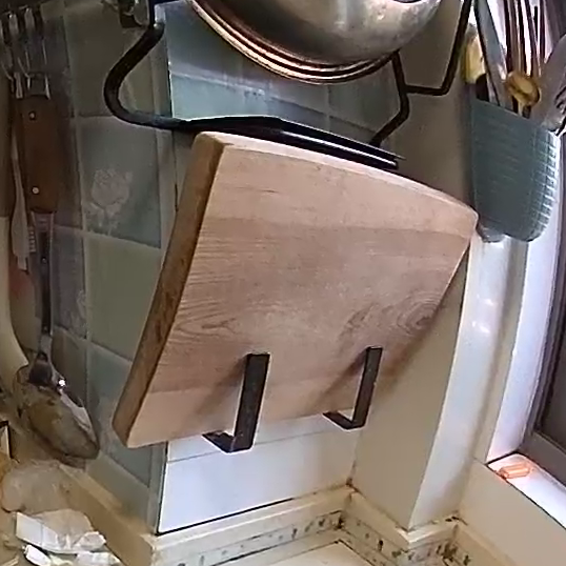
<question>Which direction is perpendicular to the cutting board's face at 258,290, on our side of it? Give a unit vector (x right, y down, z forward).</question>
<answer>(0.61, 0.56, -0.56)</answer>
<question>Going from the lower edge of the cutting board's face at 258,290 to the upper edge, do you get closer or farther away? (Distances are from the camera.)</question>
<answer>closer</answer>
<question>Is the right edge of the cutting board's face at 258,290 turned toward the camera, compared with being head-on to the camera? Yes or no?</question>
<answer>no</answer>
